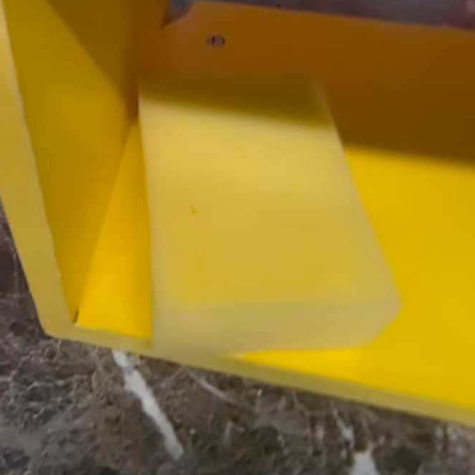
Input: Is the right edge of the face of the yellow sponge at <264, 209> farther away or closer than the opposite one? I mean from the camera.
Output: Farther away
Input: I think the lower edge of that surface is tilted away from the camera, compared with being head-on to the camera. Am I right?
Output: Nope
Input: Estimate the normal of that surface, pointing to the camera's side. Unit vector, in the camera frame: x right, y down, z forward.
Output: x=0.17, y=-0.57, z=-0.80
